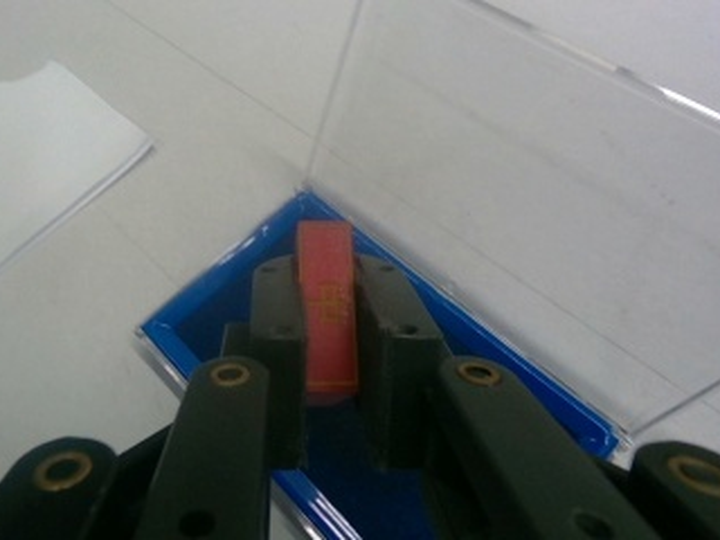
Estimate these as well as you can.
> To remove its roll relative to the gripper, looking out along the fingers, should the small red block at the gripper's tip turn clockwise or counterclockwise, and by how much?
turn it 1° clockwise
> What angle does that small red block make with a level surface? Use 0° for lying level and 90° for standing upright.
2°
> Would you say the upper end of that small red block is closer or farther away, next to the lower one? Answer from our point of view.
farther away
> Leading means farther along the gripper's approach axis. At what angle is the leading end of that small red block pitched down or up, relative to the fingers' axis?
47° up
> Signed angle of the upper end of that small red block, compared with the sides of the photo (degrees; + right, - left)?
-3
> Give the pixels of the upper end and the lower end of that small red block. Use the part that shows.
(x=325, y=220) and (x=334, y=403)
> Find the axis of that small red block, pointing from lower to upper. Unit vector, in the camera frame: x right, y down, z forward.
[-0.07, -0.91, 0.41]
